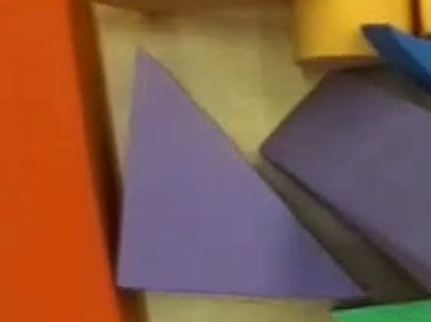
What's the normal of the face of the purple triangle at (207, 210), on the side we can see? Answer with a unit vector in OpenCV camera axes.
[-0.10, -0.11, -0.99]

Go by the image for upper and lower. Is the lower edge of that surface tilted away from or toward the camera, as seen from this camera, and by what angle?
Toward by 5°.

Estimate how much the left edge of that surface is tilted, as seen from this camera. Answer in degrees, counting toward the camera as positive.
-6

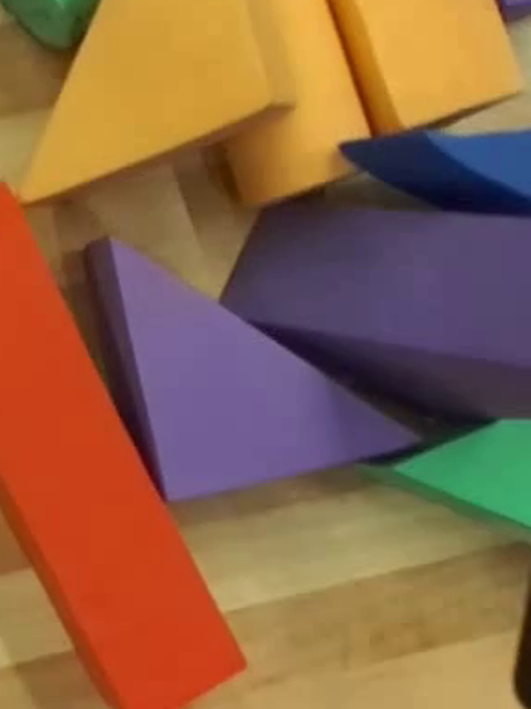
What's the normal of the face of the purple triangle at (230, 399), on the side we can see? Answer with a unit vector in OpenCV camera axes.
[0.31, -0.07, -0.95]

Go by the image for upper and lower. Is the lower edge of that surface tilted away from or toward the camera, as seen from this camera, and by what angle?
Toward by 2°.

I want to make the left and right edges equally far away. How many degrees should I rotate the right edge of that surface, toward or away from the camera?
Turn it toward the camera by 17°.

